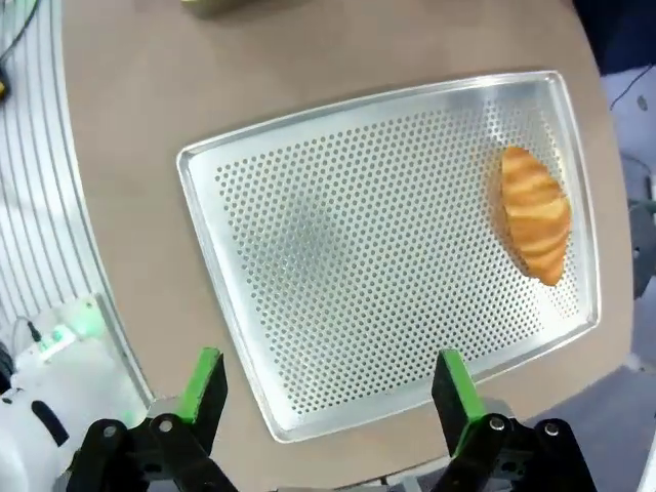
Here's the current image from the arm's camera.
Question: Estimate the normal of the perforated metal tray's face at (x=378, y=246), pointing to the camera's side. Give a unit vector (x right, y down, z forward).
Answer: x=0.08, y=0.13, z=-0.99

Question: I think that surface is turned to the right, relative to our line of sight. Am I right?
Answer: yes

